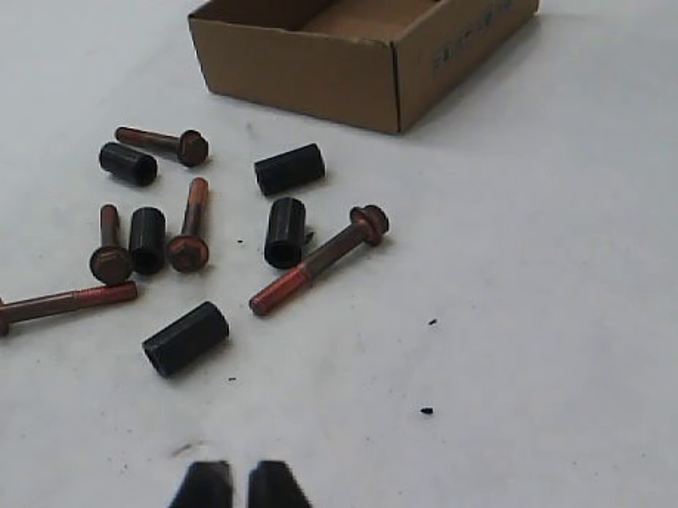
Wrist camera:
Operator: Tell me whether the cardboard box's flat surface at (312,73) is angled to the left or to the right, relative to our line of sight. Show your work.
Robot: Normal (right, down, forward): [-0.56, 0.60, -0.57]
Result: left
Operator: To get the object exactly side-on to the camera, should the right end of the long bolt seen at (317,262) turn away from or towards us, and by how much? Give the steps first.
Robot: Ends: right (384,212); left (253,311)
Axis, left to right (right, down, forward): [0.72, -0.55, 0.42]
Result: turn it 23 deg towards us
